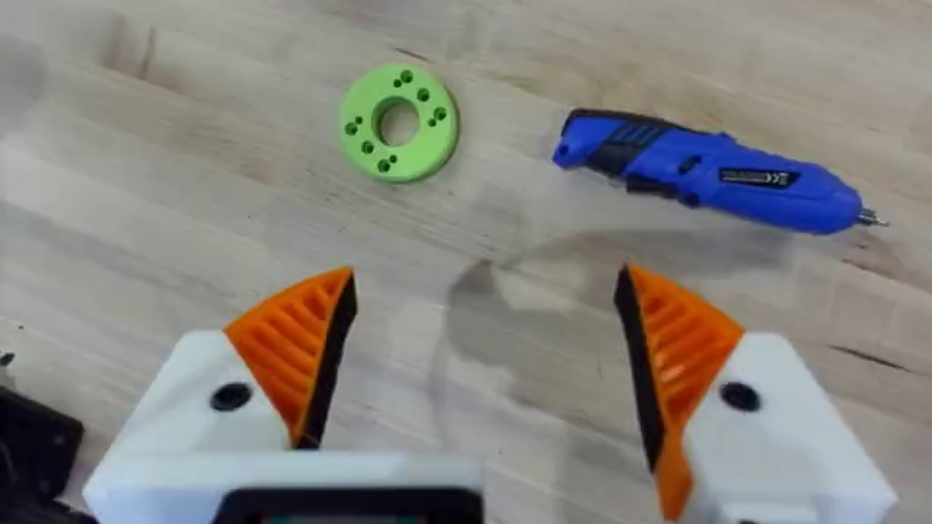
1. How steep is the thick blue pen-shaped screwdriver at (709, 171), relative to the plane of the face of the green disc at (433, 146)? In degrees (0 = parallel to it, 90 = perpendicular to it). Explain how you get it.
Ends: right (886, 226); left (563, 125)
Axis, left to right (right, down, forward): (0.91, 0.35, -0.23)
Other normal: (-0.13, 0.02, -0.99)
Result: 7 deg
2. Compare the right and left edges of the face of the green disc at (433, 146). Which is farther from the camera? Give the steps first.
Normal (right, down, forward): (-0.13, 0.02, -0.99)
Result: Left
